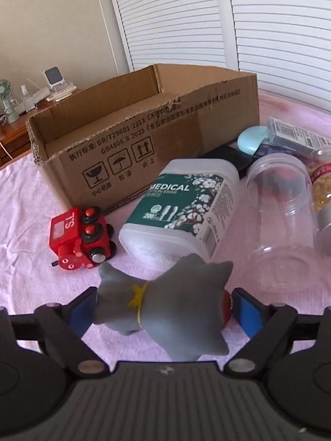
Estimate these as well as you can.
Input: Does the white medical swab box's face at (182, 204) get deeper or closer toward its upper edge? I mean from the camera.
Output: deeper
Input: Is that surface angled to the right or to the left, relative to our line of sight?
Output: to the left
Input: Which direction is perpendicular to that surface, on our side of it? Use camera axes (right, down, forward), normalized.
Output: x=-0.21, y=-0.67, z=-0.71
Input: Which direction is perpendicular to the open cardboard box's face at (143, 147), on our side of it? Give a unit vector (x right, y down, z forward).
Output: x=0.54, y=0.51, z=-0.67
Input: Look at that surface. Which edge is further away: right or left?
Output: the right edge
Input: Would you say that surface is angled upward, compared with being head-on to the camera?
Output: no
